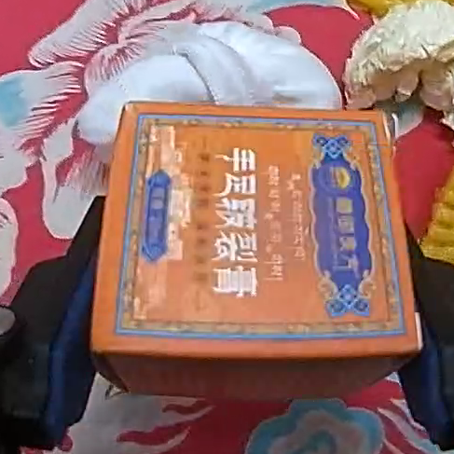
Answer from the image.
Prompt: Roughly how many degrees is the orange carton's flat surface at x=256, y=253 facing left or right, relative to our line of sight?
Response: 5 degrees right

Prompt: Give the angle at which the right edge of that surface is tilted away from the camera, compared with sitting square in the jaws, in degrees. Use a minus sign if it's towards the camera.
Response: 4

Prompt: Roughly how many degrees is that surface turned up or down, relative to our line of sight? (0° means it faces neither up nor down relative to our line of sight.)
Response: 21 degrees up

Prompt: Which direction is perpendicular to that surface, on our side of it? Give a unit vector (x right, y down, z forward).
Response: x=0.04, y=-0.40, z=-0.92

